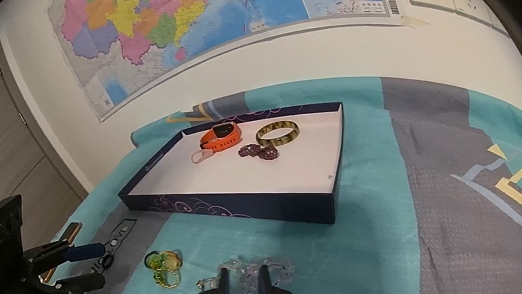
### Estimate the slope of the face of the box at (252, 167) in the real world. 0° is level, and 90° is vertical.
1°

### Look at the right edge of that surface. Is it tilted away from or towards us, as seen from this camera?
Towards us

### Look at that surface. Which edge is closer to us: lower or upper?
The lower edge

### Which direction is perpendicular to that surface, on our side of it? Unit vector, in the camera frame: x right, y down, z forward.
(-0.31, -0.83, -0.47)

